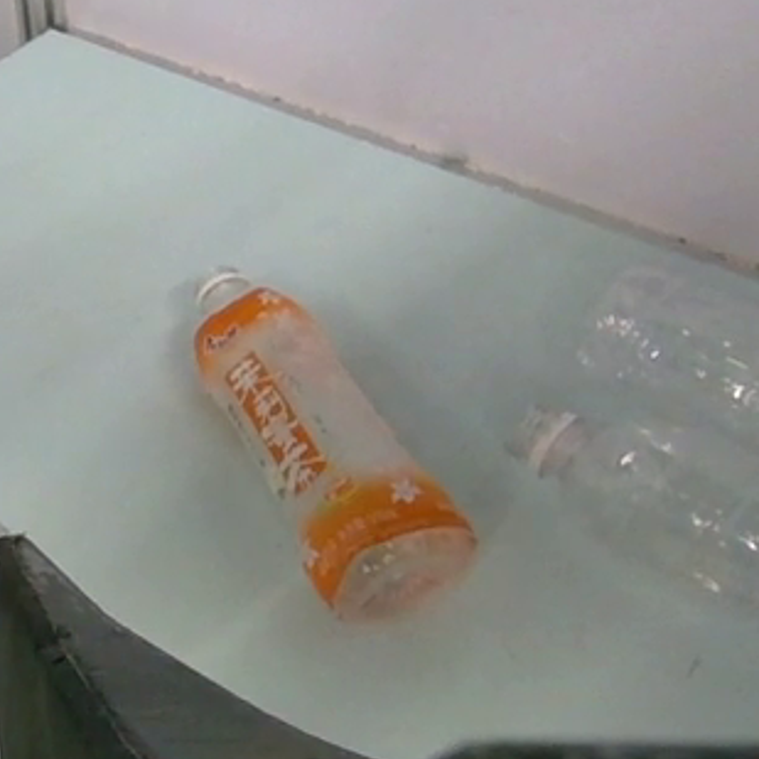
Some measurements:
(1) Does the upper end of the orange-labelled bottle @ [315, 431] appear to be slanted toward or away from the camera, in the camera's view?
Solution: away
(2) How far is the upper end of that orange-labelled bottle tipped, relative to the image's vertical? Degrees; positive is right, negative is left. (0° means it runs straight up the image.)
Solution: -32
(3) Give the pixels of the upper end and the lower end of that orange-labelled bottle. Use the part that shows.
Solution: [215, 270] and [421, 603]
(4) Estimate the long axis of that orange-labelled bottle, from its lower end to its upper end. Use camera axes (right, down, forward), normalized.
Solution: x=-0.44, y=-0.67, z=0.60
